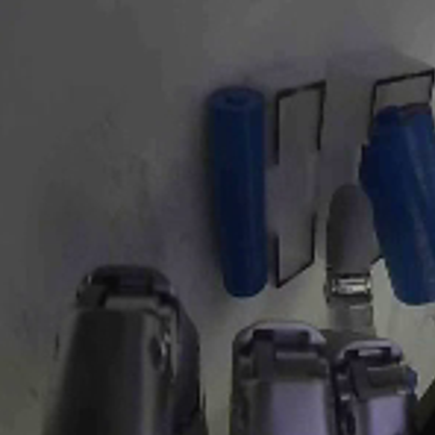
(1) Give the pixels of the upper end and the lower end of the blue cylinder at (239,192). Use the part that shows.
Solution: (233,87) and (249,296)
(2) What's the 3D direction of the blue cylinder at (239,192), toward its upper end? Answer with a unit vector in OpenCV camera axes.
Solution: (-0.13, -0.83, -0.53)
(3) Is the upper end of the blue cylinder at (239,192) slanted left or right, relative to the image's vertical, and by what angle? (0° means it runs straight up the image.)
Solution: Left by 4 deg.
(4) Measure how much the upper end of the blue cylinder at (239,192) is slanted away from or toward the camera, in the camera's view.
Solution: Toward by 31 deg.
